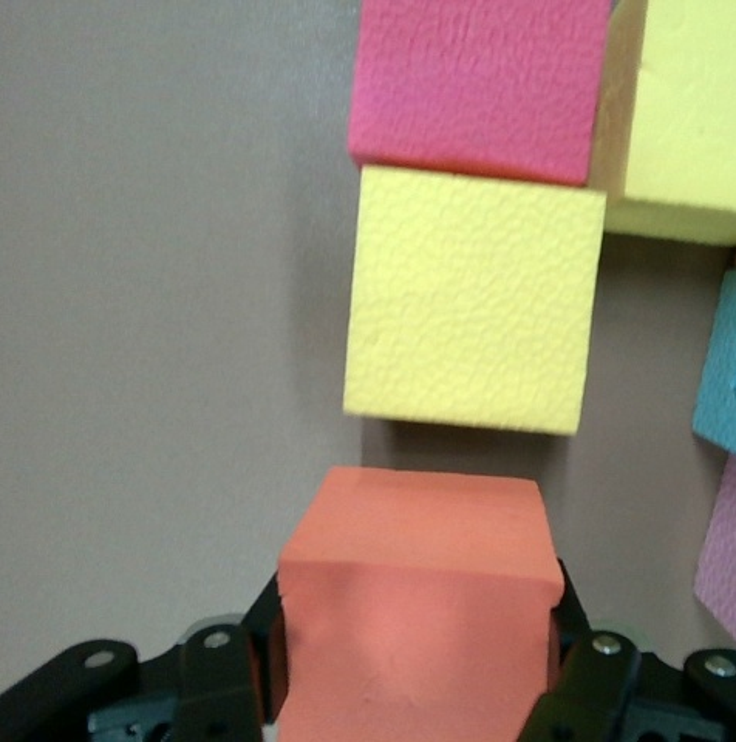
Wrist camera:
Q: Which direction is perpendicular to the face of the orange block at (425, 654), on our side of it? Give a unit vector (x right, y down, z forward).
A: x=-0.14, y=0.18, z=-0.97
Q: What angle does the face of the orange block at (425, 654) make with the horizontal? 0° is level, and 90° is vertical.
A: 4°
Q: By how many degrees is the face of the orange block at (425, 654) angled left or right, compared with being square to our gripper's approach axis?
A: 1° right
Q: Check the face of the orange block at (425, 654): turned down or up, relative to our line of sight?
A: down
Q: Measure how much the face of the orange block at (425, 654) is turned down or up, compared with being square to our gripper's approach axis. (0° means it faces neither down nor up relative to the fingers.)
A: 6° down
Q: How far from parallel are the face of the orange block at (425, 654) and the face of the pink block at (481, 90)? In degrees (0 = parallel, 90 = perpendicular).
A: 5°
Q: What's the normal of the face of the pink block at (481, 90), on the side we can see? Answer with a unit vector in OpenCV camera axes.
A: x=-0.12, y=0.10, z=-0.99
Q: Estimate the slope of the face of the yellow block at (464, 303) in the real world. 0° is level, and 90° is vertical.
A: 1°
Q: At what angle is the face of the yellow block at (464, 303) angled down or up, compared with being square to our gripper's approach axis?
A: 2° down
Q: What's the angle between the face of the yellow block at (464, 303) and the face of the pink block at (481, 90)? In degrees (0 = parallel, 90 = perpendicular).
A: 1°
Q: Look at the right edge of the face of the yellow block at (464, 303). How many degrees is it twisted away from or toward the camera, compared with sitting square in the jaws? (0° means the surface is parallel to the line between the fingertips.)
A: 3° away
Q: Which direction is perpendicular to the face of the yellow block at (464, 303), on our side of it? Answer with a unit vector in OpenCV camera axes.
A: x=-0.11, y=0.11, z=-0.99
